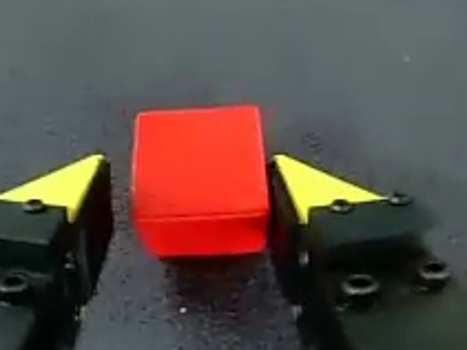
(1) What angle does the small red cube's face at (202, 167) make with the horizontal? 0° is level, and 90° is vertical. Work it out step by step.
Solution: Normal (right, down, forward): [0.00, -0.42, -0.91]
Up: [-0.01, -0.43, -0.90]
Result: 0°
